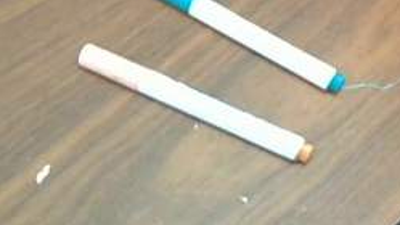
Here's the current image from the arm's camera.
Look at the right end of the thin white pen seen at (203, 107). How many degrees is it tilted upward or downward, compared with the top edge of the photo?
Down by 24°
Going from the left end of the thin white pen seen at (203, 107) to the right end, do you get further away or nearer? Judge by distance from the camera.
Nearer
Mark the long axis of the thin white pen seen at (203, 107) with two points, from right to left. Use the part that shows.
(310, 155) and (80, 52)
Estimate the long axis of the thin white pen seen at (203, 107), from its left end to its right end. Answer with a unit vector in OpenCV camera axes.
(0.88, 0.44, -0.19)
